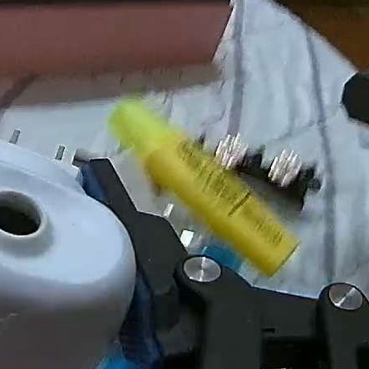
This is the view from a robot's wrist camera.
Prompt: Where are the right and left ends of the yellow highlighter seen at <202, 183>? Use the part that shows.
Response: <286, 260> and <115, 106>

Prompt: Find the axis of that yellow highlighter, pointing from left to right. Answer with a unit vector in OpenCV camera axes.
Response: [0.73, 0.65, -0.23]

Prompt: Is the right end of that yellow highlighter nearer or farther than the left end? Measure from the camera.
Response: Nearer.

